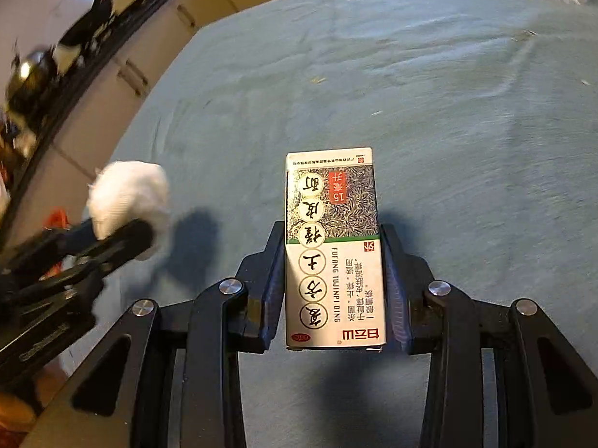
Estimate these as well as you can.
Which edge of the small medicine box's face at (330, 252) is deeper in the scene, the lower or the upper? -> The upper edge
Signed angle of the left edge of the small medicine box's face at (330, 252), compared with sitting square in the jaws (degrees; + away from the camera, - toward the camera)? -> 5
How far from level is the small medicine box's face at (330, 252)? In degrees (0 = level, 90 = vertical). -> 19°
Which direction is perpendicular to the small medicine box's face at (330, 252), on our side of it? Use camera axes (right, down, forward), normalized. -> (-0.18, -0.24, -0.96)
